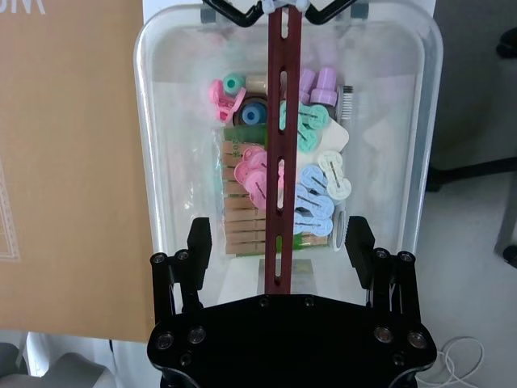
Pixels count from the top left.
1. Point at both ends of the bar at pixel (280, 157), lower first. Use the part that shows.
(276, 294) and (284, 6)
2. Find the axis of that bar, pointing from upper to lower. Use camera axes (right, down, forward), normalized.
(0.00, 0.93, 0.36)
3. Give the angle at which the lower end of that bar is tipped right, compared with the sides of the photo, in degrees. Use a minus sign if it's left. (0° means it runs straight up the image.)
-2
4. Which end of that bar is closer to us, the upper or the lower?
the upper end
